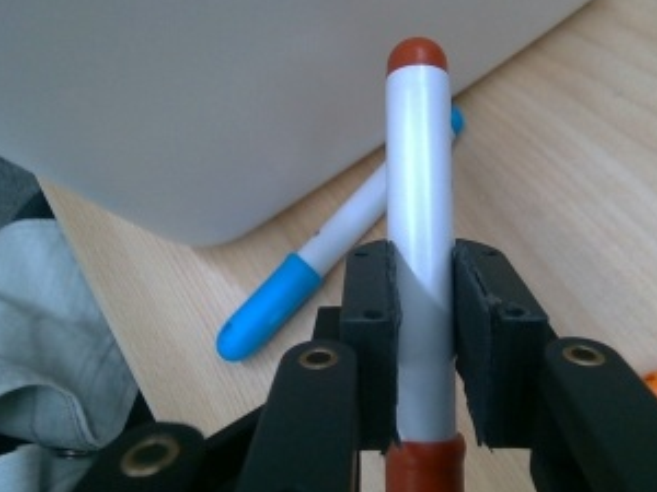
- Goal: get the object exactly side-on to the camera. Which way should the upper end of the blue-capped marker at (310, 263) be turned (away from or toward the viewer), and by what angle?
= Turn it toward the viewer by 2°.
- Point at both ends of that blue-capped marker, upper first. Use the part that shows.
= (394, 174) and (222, 357)
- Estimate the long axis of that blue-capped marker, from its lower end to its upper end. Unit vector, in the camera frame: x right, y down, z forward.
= [0.68, -0.73, 0.08]
